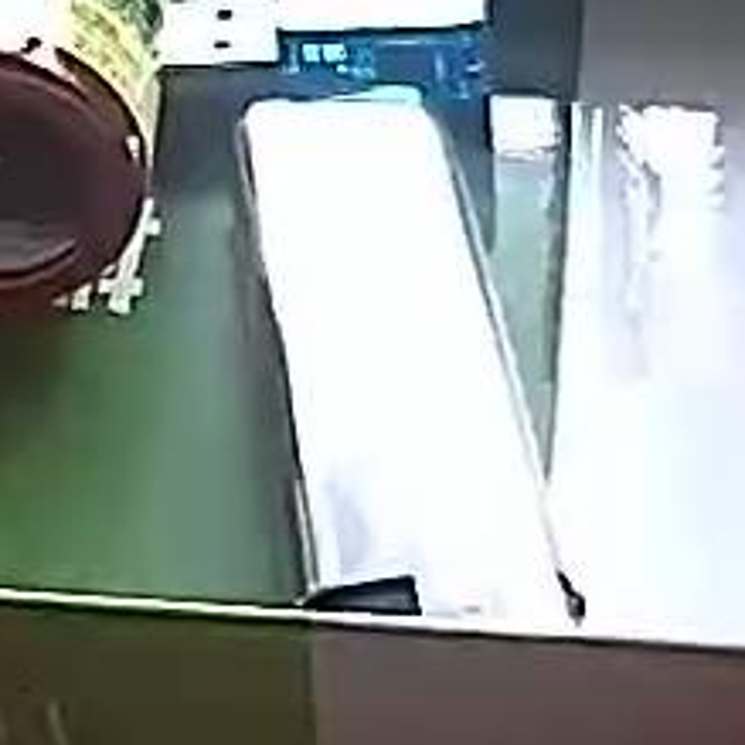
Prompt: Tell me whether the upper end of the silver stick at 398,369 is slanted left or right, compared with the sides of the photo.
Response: Left.

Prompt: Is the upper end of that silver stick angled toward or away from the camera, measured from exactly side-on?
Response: Away from the camera.

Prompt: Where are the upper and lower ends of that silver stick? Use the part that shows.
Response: 330,83 and 462,657

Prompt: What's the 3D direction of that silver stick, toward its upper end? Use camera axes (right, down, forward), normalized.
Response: (-0.14, -0.68, 0.72)

